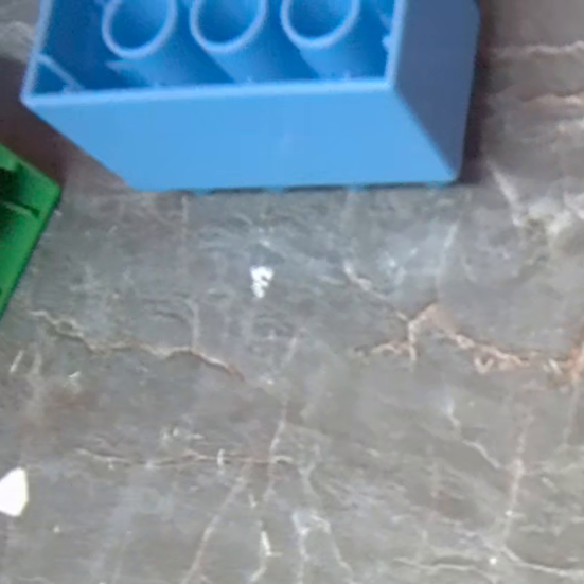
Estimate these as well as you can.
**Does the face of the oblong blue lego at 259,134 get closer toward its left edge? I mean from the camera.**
No

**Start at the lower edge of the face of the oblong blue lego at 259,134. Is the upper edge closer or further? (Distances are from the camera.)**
Closer

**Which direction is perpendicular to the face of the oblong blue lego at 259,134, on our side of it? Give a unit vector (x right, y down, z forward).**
(-0.24, 0.87, -0.42)

